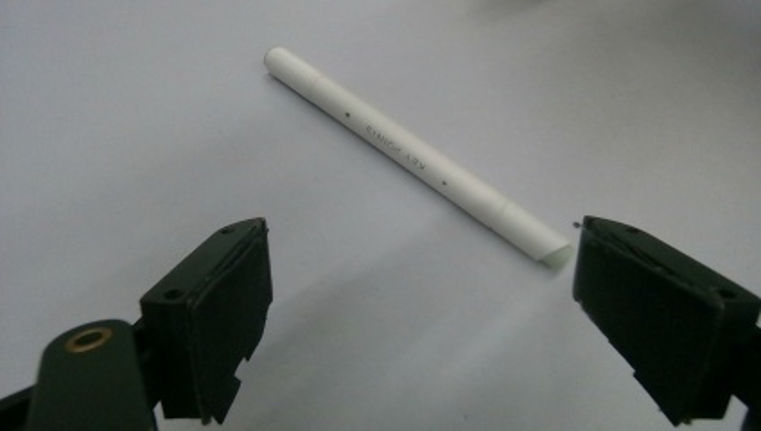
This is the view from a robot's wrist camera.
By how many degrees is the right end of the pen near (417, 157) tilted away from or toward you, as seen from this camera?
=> Toward me by 16°.
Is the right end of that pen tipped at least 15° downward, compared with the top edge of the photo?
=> Yes.
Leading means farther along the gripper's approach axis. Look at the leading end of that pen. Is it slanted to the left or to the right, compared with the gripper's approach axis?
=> To the left.
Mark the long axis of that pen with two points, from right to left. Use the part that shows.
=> (567, 261) and (266, 53)
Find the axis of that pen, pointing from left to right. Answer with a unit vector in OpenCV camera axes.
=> x=0.78, y=0.59, z=-0.21
